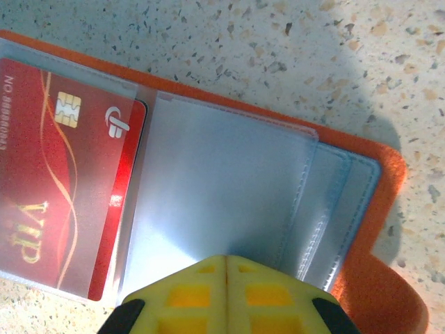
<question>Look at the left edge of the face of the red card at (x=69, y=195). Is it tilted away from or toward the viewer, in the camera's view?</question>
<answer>Away.</answer>
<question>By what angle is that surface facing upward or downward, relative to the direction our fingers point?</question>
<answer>19° up.</answer>
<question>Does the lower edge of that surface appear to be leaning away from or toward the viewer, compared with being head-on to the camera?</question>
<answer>Away.</answer>
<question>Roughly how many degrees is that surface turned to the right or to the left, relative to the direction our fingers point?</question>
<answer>10° left.</answer>
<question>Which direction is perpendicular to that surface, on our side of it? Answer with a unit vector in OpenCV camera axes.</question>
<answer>x=-0.18, y=0.11, z=-0.98</answer>
